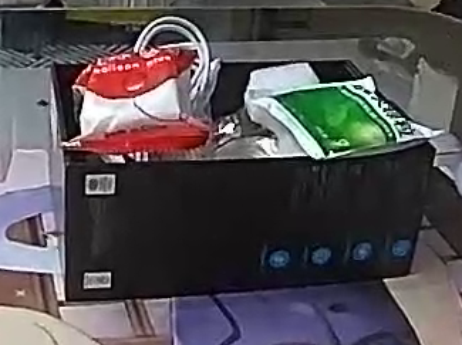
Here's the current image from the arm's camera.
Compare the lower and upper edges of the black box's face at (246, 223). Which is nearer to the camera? the upper edge
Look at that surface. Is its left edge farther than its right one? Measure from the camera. nope
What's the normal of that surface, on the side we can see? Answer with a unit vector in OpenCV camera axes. x=0.24, y=0.48, z=-0.84
